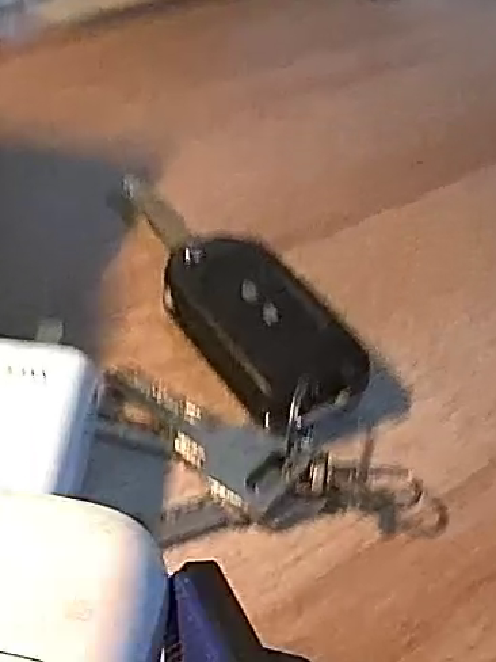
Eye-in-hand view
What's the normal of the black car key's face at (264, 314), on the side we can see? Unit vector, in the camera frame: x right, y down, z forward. [0.10, -0.73, -0.67]
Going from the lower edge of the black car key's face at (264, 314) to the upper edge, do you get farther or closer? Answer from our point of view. farther
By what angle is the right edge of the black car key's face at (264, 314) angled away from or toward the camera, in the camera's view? 9 degrees away
